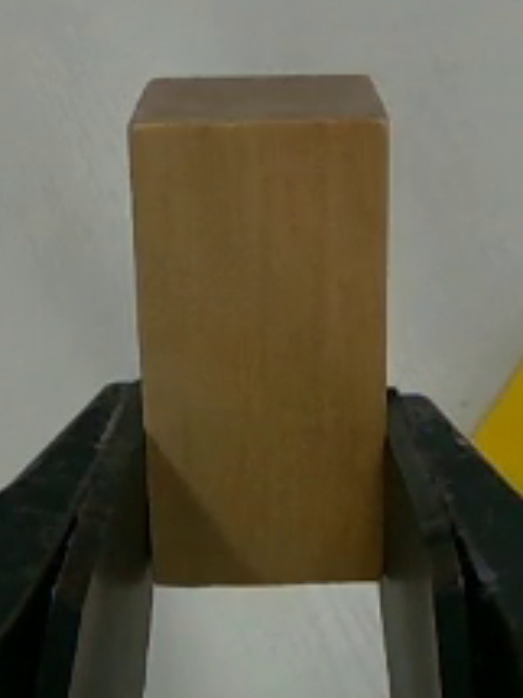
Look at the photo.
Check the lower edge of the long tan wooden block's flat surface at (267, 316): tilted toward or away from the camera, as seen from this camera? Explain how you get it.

Normal (right, down, forward): (0.00, 0.36, -0.93)
Result: Away.

